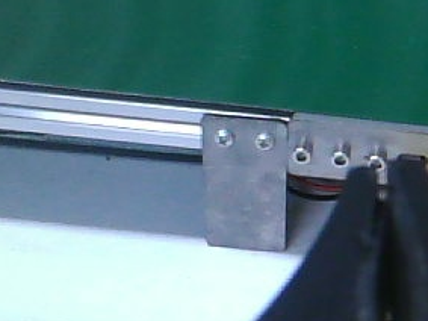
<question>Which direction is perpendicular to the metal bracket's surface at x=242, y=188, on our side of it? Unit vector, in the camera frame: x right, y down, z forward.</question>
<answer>(-0.21, 0.65, -0.73)</answer>
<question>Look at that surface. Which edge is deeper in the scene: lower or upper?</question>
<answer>lower</answer>
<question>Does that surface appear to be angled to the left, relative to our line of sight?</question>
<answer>yes</answer>
